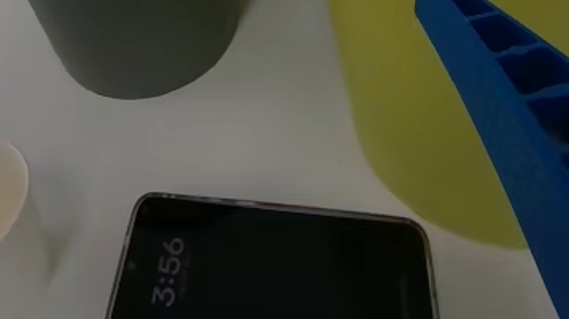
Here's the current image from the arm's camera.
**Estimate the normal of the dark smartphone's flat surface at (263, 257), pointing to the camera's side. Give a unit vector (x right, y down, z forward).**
[-0.09, -0.53, -0.85]

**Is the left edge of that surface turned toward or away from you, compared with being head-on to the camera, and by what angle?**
7 degrees away from me

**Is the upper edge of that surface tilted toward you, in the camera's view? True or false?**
false

